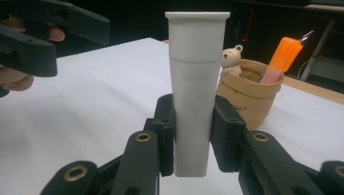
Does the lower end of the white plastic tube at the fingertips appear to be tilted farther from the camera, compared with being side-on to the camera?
yes

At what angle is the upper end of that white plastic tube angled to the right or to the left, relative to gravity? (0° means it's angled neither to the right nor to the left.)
4° left

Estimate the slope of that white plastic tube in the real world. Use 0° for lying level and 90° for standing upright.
82°

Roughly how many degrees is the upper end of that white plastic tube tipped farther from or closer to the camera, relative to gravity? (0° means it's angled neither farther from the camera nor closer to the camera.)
6° farther

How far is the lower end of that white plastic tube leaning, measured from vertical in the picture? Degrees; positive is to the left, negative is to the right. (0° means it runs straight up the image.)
3

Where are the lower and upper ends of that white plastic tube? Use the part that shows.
(190, 177) and (199, 12)

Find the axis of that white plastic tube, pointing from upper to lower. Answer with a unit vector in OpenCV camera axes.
x=0.01, y=0.89, z=0.45

